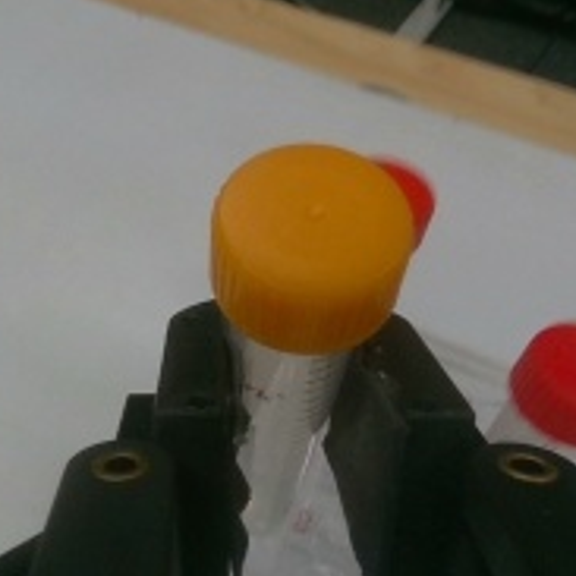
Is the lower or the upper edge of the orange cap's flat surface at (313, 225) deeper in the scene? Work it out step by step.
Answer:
Normal (right, down, forward): (0.06, -0.52, -0.85)
Result: Upper.
